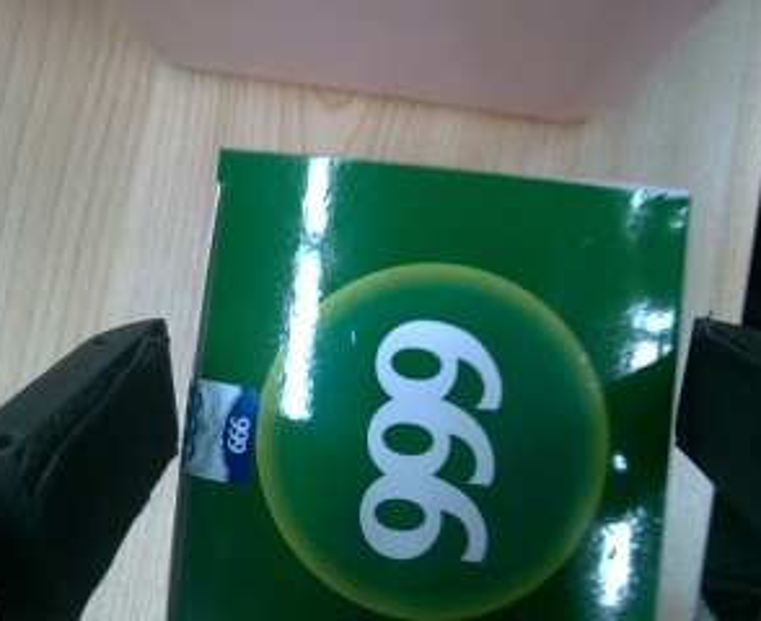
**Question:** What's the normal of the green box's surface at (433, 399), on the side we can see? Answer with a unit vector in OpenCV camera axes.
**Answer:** (-0.01, -0.06, -1.00)

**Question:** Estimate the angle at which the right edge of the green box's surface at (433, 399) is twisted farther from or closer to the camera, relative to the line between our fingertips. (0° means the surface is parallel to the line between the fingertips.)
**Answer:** 2° closer to the camera

